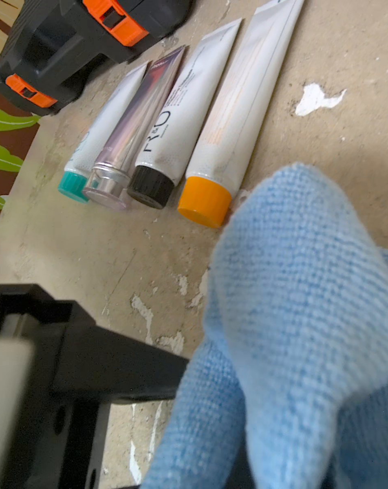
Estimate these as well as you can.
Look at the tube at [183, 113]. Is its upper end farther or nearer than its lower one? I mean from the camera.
Farther.
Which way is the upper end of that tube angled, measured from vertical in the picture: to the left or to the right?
To the right.
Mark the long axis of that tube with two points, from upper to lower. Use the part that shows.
[231, 11] and [142, 203]
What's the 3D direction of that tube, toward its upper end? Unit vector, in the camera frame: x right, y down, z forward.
(0.37, -0.91, 0.17)
